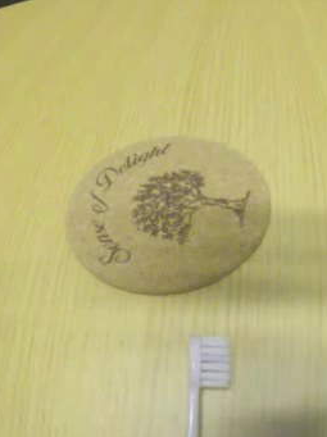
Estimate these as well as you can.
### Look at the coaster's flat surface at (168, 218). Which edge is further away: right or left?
left

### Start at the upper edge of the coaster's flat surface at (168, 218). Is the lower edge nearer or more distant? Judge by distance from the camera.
nearer

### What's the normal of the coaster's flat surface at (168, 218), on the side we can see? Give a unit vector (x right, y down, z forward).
x=-0.15, y=-0.57, z=-0.81

